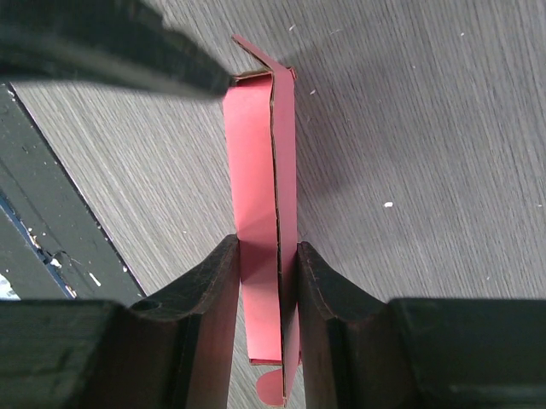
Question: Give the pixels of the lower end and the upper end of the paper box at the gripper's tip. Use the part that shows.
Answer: 273,405 and 257,35

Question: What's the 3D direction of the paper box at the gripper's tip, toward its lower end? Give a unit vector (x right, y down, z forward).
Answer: [0.03, 0.94, 0.34]

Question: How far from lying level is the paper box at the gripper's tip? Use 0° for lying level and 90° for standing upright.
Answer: 2°

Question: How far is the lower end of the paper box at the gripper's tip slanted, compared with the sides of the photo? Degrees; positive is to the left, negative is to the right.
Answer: -2

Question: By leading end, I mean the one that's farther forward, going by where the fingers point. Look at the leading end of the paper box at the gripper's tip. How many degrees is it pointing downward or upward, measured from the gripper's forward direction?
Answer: 60° upward

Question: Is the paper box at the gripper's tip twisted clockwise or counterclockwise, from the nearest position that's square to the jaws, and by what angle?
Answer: 3° counterclockwise

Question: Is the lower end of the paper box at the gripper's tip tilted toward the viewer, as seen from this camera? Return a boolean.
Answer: false

